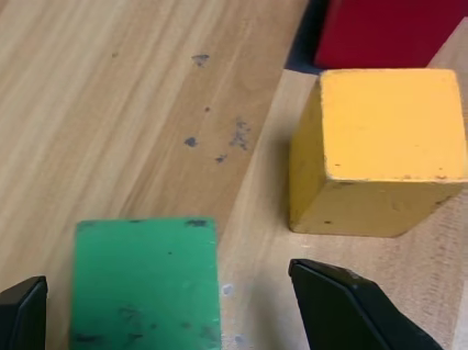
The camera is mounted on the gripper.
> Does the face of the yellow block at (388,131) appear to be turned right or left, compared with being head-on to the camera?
right
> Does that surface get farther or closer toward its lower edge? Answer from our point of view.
closer
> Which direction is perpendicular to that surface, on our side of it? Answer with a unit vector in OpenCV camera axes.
[0.11, -0.48, -0.87]
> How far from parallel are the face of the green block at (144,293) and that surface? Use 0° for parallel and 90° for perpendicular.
4°
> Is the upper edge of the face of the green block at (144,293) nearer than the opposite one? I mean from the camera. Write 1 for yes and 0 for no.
0
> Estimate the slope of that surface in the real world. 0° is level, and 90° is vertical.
4°
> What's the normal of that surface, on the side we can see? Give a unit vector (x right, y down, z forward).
[0.17, -0.47, -0.87]
